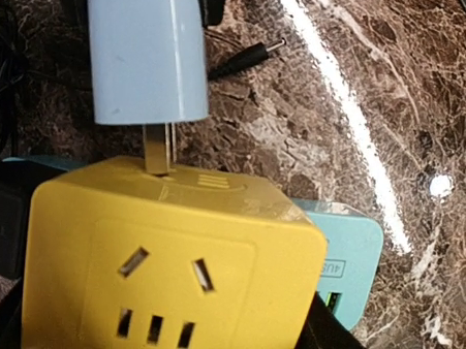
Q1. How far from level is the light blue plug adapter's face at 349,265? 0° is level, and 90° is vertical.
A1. 1 degree

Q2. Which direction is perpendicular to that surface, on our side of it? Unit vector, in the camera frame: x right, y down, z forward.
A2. [0.03, 0.06, -1.00]

